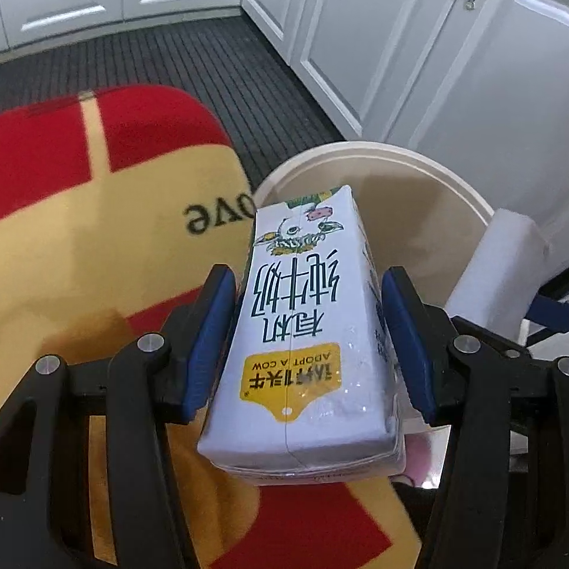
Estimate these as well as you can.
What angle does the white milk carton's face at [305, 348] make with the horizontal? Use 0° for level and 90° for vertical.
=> 35 degrees
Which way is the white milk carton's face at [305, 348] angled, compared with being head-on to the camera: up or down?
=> Up
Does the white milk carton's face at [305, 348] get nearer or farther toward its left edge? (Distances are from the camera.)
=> Farther
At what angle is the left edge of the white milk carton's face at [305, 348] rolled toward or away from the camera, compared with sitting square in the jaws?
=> Away from the camera by 14 degrees
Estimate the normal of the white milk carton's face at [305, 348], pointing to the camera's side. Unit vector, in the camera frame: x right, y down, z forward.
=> [-0.27, -0.70, -0.66]
